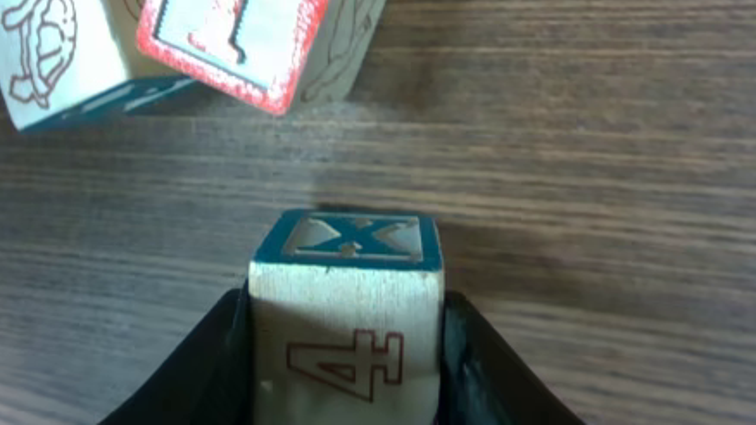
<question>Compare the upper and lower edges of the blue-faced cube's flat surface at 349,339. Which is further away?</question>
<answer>the lower edge</answer>
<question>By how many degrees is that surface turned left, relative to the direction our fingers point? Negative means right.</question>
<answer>6</answer>
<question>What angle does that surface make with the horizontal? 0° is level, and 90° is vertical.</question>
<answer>11°</answer>
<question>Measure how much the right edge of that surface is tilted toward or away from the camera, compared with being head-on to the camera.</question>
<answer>7° toward the camera</answer>
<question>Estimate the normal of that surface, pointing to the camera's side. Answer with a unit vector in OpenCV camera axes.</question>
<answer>(-0.06, 0.26, -0.96)</answer>
